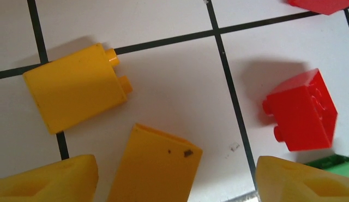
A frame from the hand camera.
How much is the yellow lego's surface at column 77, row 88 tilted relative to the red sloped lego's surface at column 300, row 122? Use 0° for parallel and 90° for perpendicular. 54°.
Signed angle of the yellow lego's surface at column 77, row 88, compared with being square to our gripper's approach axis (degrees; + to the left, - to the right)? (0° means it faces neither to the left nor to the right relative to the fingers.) -12
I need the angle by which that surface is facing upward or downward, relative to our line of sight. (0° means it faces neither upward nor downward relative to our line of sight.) 5° up.
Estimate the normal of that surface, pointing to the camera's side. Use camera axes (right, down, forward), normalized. [0.17, -0.03, -0.99]
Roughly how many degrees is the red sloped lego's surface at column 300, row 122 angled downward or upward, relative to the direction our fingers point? 12° up.
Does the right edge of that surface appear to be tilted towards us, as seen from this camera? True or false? True.
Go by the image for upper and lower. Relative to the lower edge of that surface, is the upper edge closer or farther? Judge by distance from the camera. Closer.
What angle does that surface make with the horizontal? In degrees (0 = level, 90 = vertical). 54°.
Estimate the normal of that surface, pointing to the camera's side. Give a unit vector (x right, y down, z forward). [-0.66, 0.24, -0.71]
